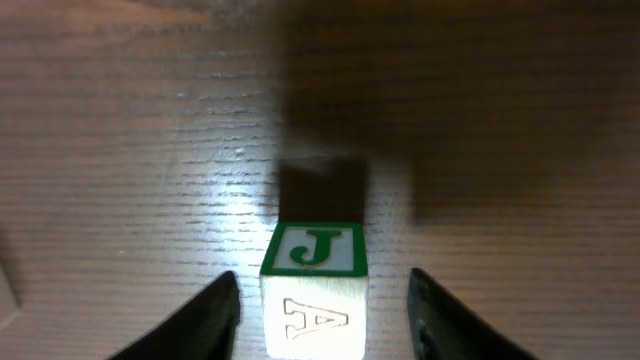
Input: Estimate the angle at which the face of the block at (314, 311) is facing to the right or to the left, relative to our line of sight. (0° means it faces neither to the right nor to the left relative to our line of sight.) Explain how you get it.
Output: Normal (right, down, forward): [-0.05, 0.28, -0.96]
Result: 5° left
